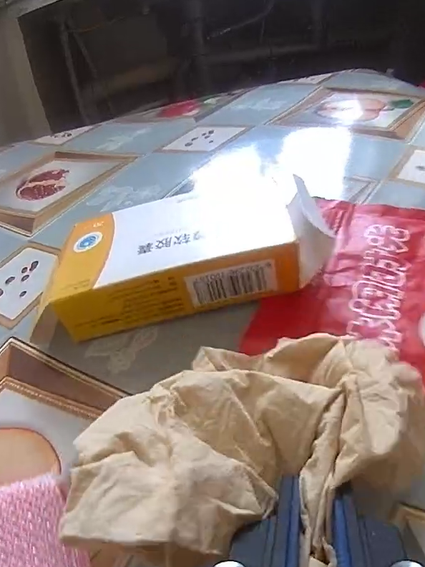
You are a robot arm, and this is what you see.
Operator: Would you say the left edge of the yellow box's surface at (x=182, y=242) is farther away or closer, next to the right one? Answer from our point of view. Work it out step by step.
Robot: Normal (right, down, forward): x=-0.22, y=-0.74, z=-0.63
Result: farther away
